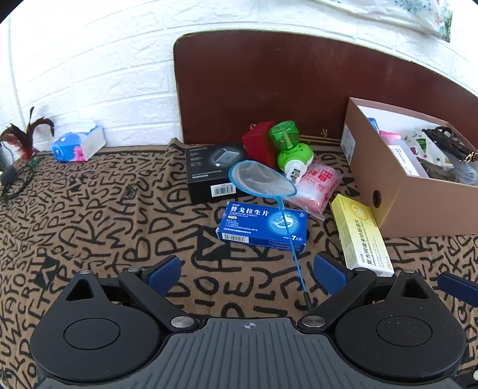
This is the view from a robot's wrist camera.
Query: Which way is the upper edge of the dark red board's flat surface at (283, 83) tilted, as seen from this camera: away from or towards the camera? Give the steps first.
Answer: Normal (right, down, forward): (-0.12, 0.62, -0.78)
Result: Towards
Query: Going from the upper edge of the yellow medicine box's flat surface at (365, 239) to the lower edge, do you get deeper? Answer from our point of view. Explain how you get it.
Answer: Normal (right, down, forward): (0.28, -0.72, -0.64)
Result: No
